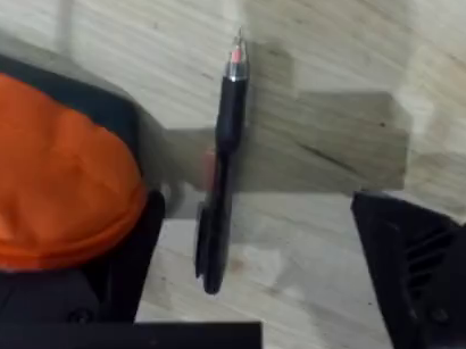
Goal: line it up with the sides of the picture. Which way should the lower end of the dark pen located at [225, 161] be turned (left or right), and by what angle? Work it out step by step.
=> Ends: lower [205, 293]; upper [244, 29]
Result: turn it right by 8°
